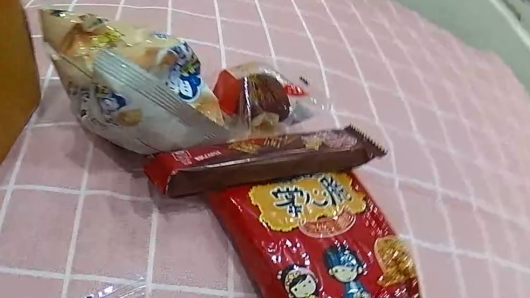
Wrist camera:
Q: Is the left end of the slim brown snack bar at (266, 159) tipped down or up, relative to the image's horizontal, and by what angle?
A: 9 degrees down
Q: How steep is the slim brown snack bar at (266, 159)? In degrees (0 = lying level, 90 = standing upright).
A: 3 degrees
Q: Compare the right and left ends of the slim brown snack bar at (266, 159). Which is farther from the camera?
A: The right end
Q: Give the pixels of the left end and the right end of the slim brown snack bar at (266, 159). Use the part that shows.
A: (147, 182) and (384, 144)
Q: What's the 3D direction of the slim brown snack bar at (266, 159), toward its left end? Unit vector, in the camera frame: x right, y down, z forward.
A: (-0.89, 0.16, -0.43)
